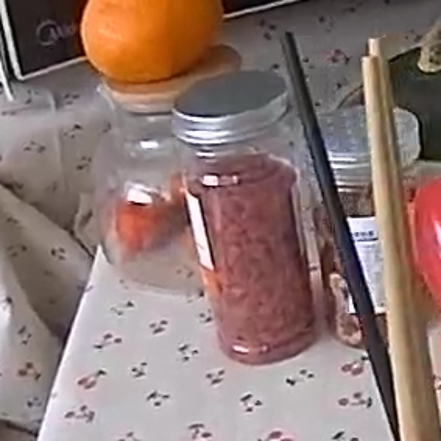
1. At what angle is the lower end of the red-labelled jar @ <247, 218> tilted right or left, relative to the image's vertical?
10° right.
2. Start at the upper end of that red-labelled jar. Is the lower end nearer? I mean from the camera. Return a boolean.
False
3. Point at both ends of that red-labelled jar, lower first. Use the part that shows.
<274, 361> and <223, 75>
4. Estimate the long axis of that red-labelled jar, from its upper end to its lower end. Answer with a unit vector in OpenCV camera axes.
[0.18, 0.87, 0.46]
